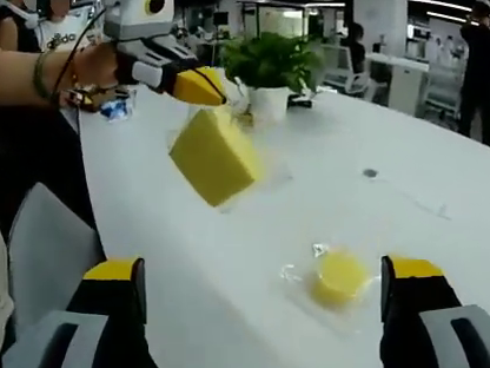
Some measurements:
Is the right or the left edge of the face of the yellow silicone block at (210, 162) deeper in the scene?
Left

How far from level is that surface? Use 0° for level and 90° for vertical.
79 degrees

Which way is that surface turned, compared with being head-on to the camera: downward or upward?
Down

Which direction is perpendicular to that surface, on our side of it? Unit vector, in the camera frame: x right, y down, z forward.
x=-0.47, y=0.37, z=-0.80

